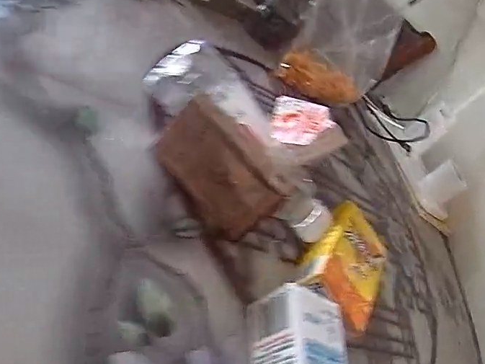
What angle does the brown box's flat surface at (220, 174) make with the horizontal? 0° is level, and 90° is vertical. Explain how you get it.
Normal (right, down, forward): (-0.36, 0.32, -0.88)
Up: (0.64, -0.58, -0.51)
Result: 88 degrees
